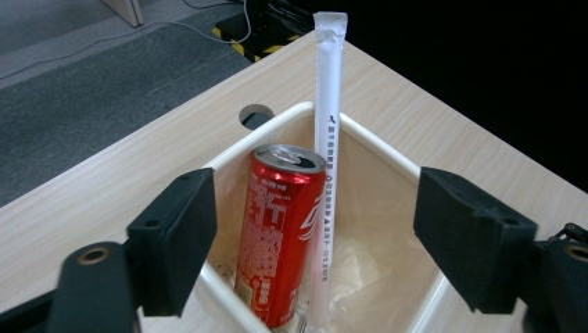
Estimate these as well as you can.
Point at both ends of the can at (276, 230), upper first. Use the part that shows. (291, 145) and (259, 326)
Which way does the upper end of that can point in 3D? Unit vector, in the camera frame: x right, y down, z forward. x=0.17, y=-0.94, z=-0.31
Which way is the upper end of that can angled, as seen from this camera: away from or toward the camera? Toward.
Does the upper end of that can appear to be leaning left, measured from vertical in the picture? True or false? False.
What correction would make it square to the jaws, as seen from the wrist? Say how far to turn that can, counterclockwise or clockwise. Turn it 10° counterclockwise.
